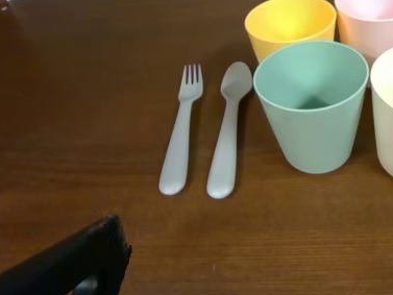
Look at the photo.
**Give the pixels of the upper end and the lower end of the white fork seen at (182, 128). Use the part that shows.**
(194, 64) and (169, 194)

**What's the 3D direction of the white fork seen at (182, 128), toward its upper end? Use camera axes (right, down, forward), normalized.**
x=0.10, y=-0.76, z=0.64

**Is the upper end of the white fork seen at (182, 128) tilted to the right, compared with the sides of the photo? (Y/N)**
Y

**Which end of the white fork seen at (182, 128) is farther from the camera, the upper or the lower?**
the upper end

